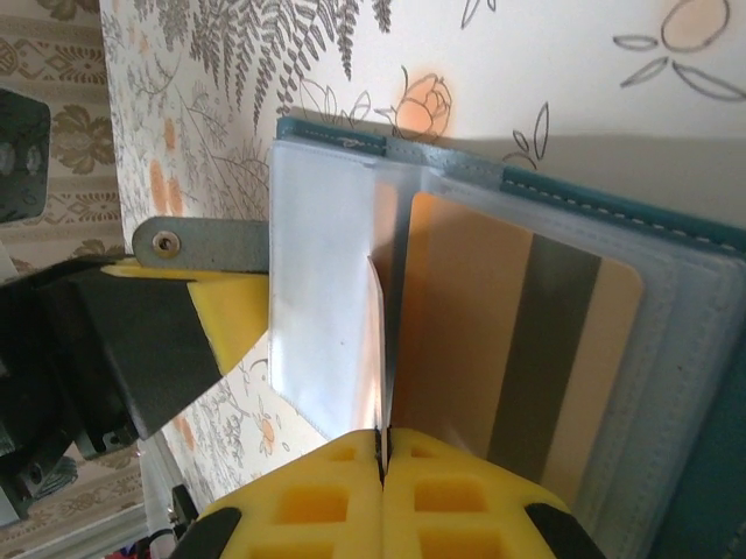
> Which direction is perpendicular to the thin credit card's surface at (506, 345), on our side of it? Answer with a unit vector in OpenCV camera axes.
x=-0.78, y=0.15, z=-0.60
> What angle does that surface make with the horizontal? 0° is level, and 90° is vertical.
1 deg
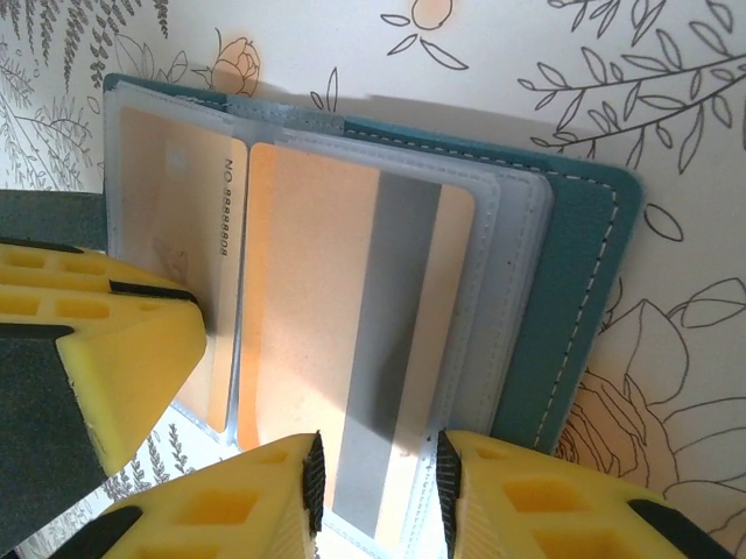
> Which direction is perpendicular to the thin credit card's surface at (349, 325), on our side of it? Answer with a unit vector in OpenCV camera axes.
x=-0.56, y=0.21, z=-0.80
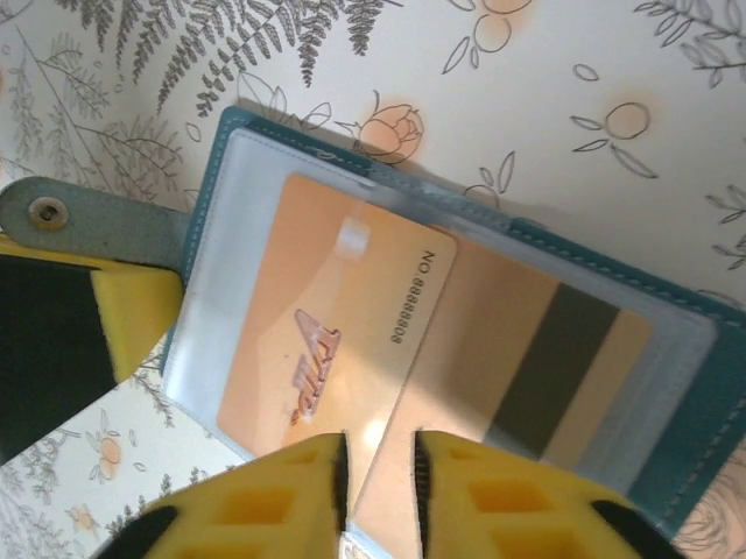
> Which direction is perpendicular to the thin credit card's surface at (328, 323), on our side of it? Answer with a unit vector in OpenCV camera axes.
x=-0.44, y=0.04, z=-0.90
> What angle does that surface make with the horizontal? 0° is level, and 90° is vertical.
2 deg
